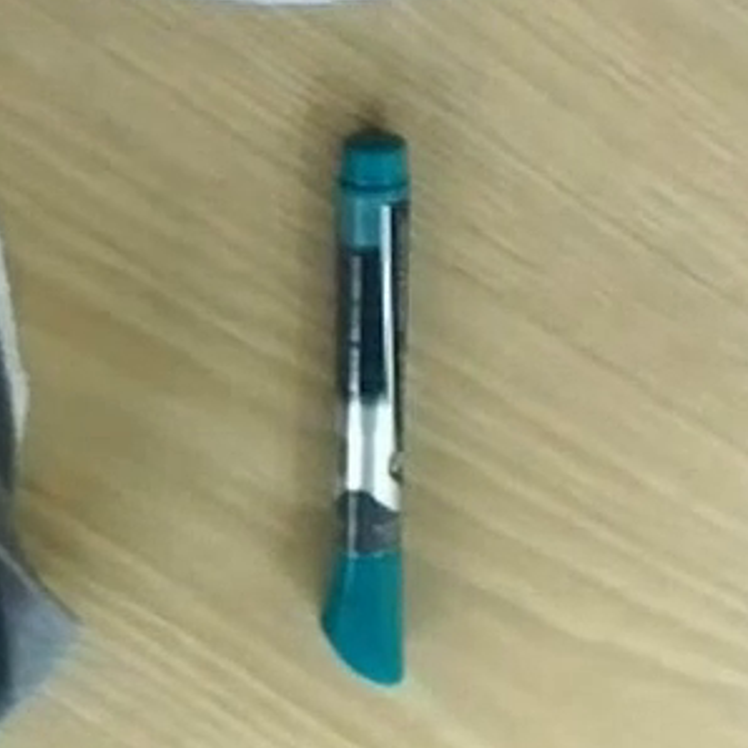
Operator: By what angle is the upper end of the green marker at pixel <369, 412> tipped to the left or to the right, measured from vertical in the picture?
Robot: right by 1 degree
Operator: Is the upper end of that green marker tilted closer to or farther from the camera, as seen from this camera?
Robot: closer
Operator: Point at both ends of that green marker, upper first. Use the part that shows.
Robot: <375, 126> and <364, 686>
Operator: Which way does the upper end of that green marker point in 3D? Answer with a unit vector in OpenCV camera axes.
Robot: (0.01, -0.92, -0.40)
